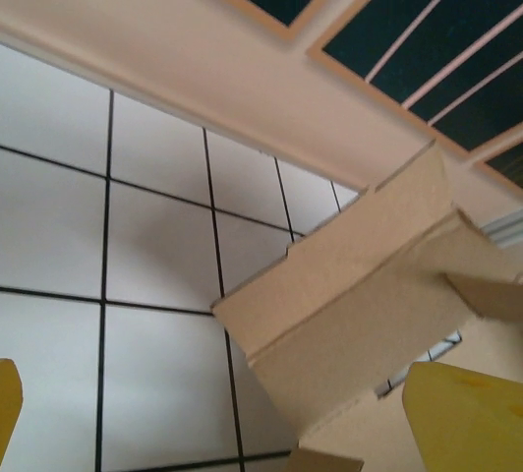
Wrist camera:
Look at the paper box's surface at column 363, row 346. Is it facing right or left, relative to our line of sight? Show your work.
Normal (right, down, forward): [0.14, -0.03, -0.99]
Result: Right.
